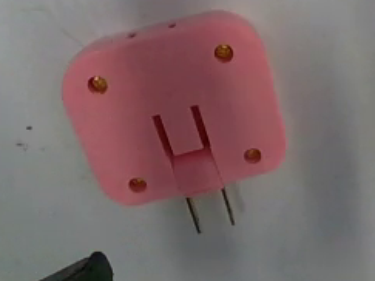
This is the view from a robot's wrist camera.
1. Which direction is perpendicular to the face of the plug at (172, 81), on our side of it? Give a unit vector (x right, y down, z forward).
(-0.04, 0.40, -0.91)
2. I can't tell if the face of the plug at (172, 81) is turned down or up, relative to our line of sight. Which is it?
down
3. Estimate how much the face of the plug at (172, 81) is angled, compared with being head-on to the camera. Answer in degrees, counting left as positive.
4
